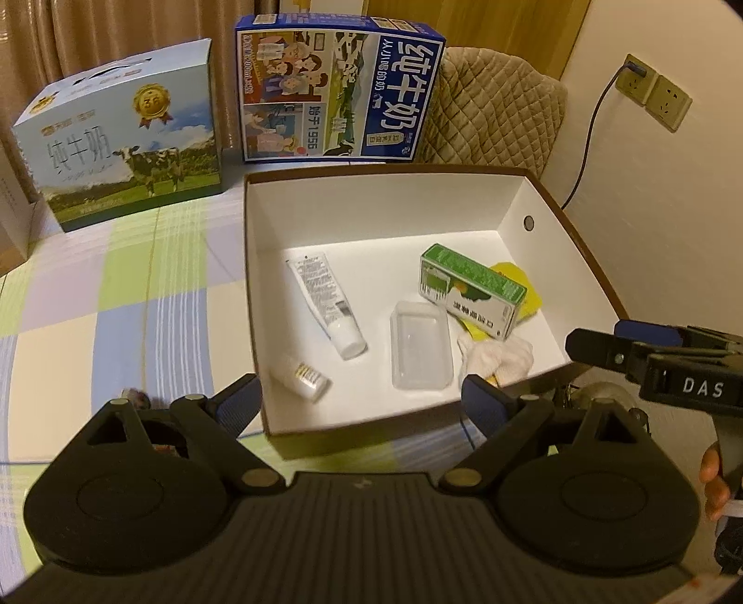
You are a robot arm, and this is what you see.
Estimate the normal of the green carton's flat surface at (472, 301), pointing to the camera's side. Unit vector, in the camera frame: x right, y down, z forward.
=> (-0.67, 0.55, -0.50)
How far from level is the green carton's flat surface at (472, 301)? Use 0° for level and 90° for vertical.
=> 89°
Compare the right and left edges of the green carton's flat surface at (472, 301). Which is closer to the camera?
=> The right edge
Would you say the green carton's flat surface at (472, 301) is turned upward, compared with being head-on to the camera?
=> Nope
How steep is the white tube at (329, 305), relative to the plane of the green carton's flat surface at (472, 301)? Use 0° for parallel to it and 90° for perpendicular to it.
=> 23°
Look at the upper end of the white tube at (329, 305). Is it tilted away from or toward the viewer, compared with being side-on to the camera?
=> Away from the viewer
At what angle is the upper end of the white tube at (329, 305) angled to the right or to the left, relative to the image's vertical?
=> To the left by 26°
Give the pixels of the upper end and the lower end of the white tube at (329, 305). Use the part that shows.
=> (303, 252) and (354, 358)
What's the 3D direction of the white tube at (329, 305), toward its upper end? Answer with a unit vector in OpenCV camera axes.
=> (-0.41, -0.69, 0.59)
